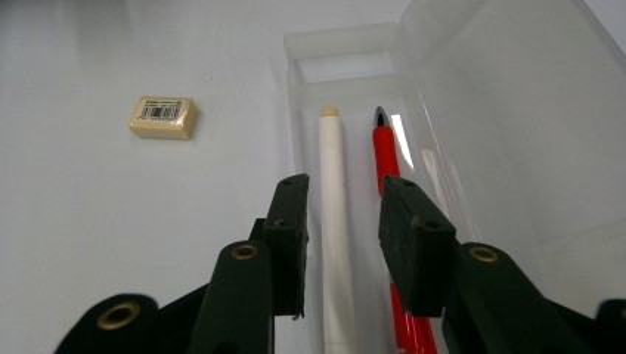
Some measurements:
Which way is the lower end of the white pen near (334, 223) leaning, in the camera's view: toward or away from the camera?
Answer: Toward the camera.
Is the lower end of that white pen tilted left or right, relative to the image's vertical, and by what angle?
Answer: 2 degrees right.
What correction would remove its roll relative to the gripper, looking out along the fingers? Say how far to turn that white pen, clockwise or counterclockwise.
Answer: Turn it 1 degree clockwise.
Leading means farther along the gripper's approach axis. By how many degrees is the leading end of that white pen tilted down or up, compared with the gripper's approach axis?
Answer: 46 degrees up.
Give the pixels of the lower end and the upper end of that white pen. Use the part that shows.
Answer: (339, 353) and (329, 106)
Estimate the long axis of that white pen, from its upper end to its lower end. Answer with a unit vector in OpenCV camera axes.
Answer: [0.01, 0.89, -0.46]
